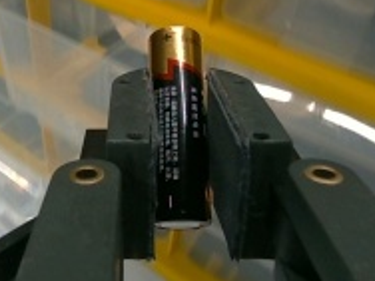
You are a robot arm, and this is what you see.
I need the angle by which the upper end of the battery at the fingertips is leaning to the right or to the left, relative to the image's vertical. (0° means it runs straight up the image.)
4° left.
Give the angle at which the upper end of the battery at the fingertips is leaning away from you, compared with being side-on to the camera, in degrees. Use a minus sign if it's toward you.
26
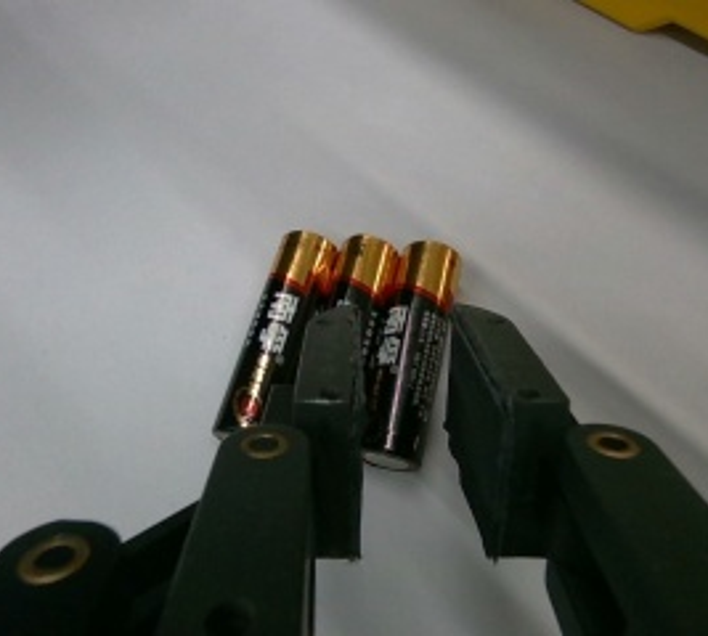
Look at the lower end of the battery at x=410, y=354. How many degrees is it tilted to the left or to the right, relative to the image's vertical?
12° left.
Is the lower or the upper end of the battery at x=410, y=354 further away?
Upper.
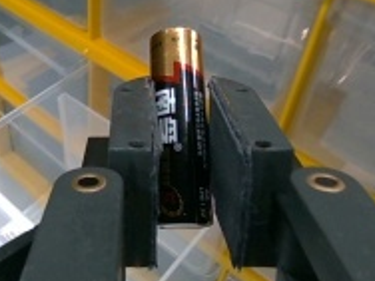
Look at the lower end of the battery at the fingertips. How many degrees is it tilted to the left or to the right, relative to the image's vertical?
3° right.
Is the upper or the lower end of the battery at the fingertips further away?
Upper.
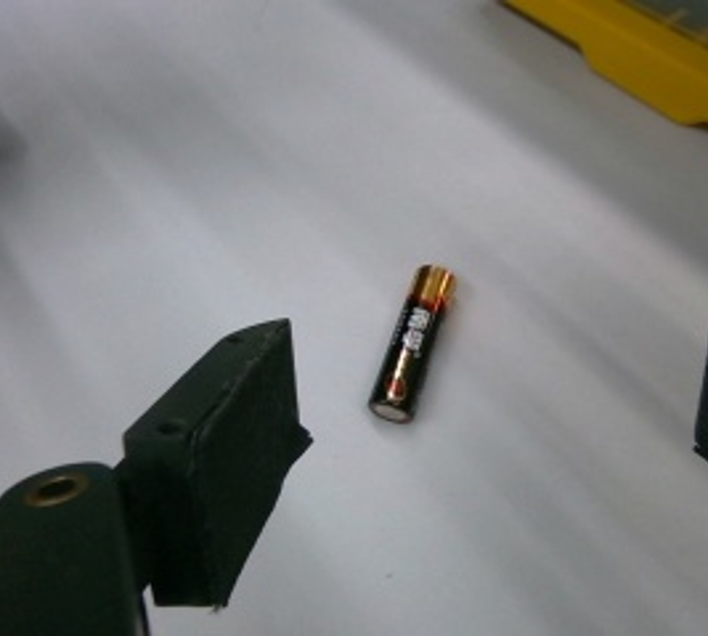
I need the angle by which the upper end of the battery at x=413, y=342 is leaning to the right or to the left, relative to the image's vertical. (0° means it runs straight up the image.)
19° right.
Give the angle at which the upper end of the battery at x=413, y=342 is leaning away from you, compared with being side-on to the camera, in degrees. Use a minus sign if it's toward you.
24
